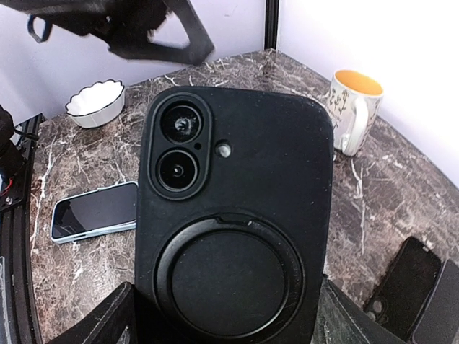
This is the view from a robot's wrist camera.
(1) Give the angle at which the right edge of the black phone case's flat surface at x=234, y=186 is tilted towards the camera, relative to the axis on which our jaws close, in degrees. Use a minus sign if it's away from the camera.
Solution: 1
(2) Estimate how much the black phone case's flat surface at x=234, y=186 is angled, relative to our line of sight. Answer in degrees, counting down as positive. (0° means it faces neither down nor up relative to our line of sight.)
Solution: -4
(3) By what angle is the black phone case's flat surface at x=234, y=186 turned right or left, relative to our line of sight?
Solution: Right by 1°.
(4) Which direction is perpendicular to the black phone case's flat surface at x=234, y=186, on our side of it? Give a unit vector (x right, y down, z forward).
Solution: (0.00, -0.13, -0.99)
